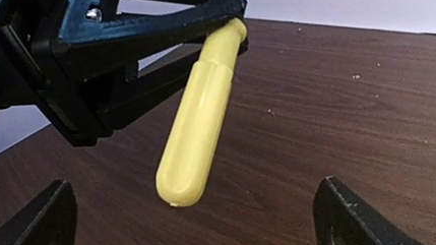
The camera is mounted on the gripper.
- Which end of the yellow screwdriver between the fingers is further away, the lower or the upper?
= the upper end
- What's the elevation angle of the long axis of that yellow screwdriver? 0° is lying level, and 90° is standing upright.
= 27°
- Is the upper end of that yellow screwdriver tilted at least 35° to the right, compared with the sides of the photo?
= no
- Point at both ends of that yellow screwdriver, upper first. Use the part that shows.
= [229, 16] and [173, 206]
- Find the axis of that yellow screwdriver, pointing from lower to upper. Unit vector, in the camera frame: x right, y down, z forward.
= [0.23, -0.89, 0.38]
